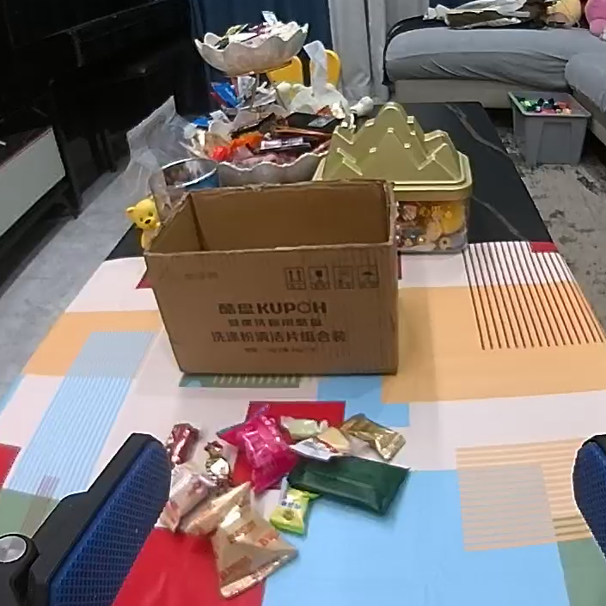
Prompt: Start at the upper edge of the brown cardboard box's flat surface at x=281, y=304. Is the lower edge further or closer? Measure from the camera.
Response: Further.

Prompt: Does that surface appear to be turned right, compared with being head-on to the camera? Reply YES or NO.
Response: NO

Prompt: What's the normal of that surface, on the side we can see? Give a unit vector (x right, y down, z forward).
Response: (-0.14, 0.62, -0.77)

